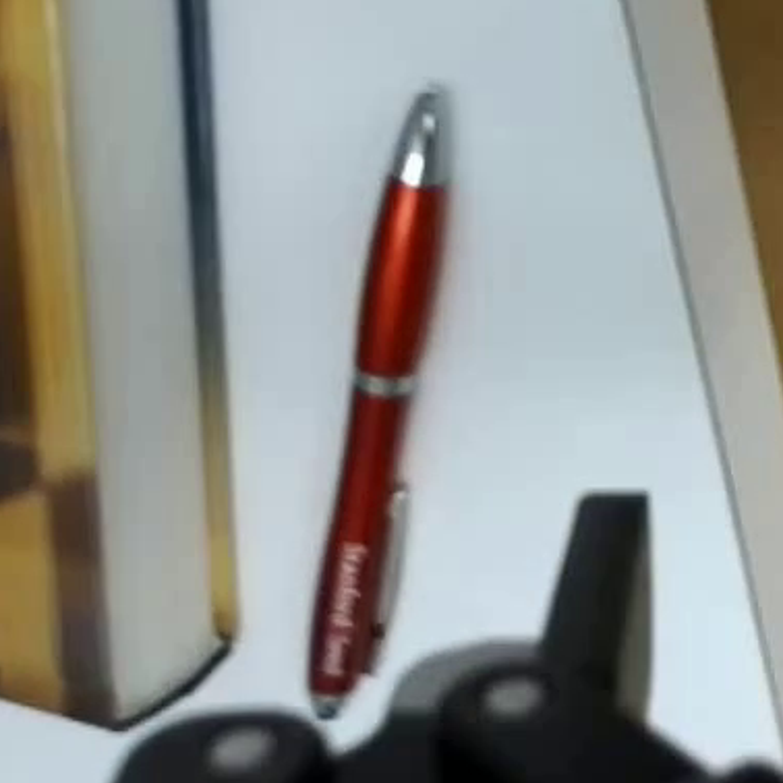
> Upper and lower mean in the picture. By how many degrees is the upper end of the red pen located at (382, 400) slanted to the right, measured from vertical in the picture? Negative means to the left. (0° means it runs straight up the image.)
8
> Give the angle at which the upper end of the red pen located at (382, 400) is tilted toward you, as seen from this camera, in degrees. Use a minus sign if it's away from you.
27
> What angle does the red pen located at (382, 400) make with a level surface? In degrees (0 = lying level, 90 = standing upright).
1 degree.
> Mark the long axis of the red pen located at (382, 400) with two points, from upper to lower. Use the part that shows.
(426, 89) and (337, 717)
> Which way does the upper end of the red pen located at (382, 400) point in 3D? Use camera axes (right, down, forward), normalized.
[0.12, -0.89, -0.44]
